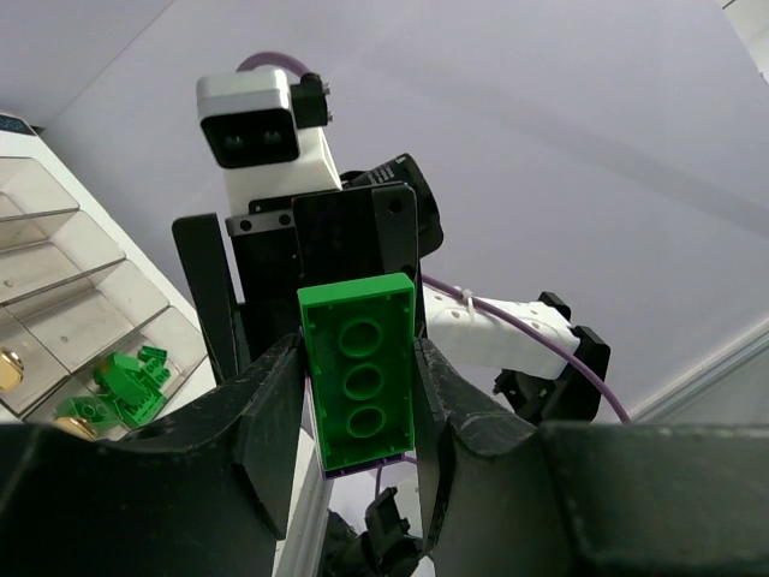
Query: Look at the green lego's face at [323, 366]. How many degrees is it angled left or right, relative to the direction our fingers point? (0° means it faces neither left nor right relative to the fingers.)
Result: 14 deg right
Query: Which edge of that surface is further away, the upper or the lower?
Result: the lower edge
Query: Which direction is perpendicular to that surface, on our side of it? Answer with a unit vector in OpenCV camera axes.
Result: x=0.22, y=0.42, z=-0.88
